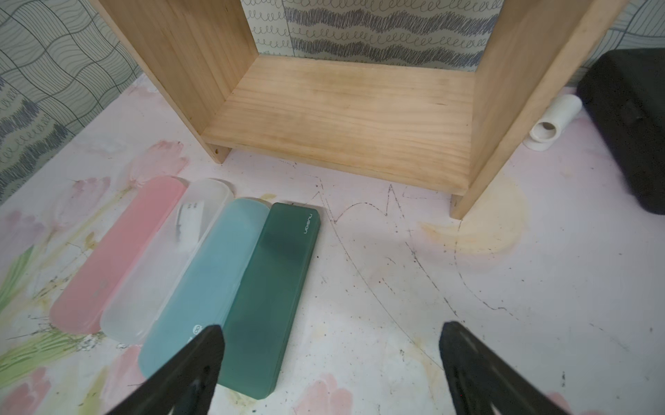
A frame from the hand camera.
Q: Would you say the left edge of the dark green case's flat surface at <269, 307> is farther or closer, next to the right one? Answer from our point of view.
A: Farther.
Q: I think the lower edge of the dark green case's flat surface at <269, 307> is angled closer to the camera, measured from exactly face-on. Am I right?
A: Yes.
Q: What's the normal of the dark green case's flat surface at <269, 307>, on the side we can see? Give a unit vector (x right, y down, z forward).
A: [-0.11, -0.50, -0.86]
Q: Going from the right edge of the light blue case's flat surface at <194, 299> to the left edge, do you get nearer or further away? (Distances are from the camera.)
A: Further away.
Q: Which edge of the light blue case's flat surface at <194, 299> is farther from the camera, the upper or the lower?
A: The upper edge.
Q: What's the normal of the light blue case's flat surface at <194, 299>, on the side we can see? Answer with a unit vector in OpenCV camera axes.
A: [-0.11, -0.53, -0.84]
